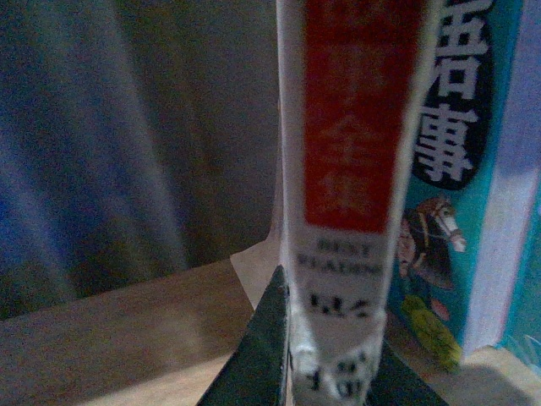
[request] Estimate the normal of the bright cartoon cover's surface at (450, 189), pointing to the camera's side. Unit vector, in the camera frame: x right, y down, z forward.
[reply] [-0.94, 0.23, -0.26]
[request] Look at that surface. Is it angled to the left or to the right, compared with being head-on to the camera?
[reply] to the left
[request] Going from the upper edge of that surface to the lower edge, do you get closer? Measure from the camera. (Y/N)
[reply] N
